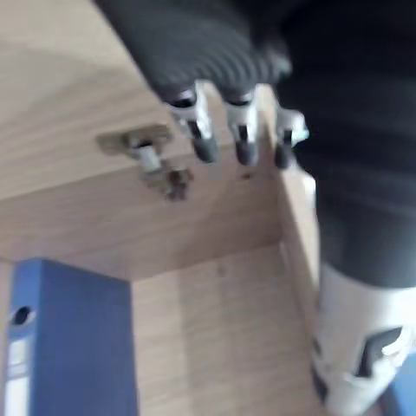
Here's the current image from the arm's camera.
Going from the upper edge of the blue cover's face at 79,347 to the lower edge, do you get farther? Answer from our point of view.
No

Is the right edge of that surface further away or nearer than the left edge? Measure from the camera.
Further away

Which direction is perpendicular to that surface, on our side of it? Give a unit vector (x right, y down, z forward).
x=0.94, y=-0.24, z=-0.24

